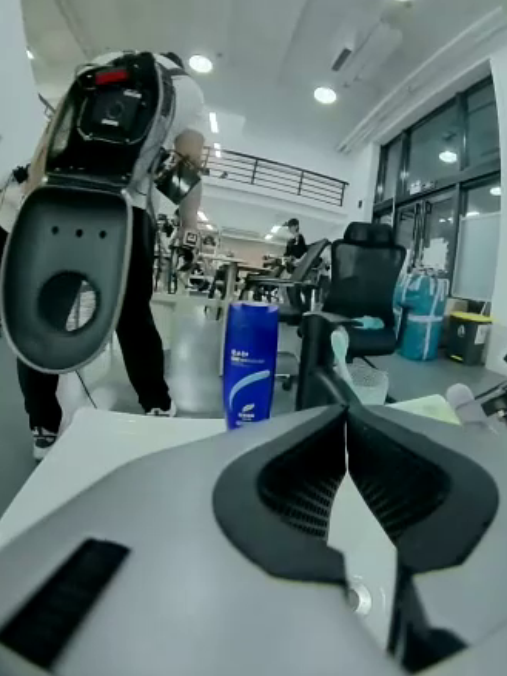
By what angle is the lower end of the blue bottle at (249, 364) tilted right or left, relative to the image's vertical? Left by 4 degrees
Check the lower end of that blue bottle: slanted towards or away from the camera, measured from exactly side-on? Away from the camera
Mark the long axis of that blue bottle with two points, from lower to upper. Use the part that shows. (246, 429) and (254, 302)
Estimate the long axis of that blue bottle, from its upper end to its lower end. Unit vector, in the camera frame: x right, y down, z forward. [-0.08, 0.94, 0.32]
